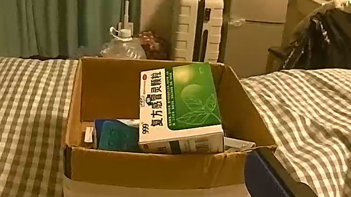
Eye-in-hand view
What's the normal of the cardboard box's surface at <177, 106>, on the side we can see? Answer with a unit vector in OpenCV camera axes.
x=-0.12, y=-0.62, z=-0.78
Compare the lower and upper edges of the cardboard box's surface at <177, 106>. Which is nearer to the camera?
the lower edge
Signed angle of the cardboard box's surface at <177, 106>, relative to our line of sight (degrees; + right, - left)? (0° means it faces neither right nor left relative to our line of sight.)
-8
